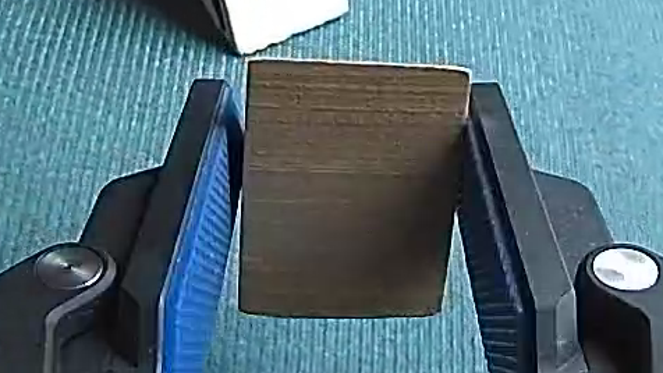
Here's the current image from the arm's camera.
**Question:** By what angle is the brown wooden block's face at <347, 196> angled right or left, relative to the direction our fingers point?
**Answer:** 1° right.

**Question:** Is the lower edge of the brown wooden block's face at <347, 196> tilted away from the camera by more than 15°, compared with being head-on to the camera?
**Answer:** Yes.

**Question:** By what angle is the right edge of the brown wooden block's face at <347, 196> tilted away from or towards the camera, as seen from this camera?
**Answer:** 3° away.

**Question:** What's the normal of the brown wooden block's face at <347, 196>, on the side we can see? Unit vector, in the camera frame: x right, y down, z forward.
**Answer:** x=0.02, y=0.42, z=-0.90

